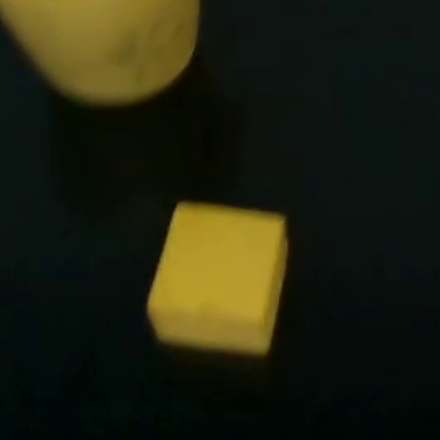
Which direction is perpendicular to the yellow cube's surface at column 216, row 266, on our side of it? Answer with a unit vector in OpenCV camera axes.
(-0.05, -0.45, -0.89)
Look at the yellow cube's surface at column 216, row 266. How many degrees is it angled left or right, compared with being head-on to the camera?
Left by 4 degrees.
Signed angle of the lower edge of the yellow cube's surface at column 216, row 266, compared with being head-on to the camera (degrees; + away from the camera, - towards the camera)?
-25
